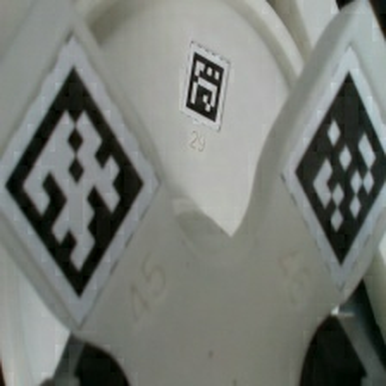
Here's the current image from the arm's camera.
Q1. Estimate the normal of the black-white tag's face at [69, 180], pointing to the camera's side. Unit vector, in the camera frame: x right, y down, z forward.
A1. [0.24, 0.17, -0.96]

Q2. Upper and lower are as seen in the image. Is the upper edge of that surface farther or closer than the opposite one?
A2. Closer

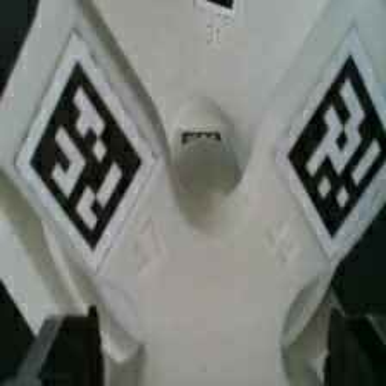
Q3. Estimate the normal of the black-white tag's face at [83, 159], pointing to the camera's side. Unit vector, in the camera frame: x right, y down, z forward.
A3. [0.03, 0.35, -0.94]

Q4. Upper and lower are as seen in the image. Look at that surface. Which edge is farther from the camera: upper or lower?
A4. The lower edge

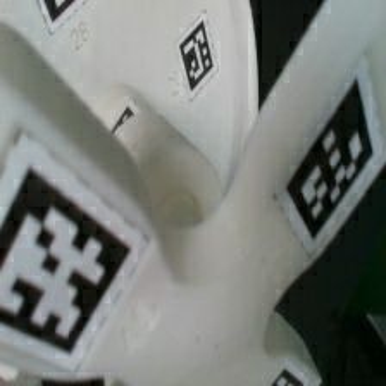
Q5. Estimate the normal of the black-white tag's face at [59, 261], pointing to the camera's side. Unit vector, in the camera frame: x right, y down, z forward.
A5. [0.34, 0.60, -0.72]

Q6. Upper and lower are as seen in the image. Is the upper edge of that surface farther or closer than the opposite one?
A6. Closer

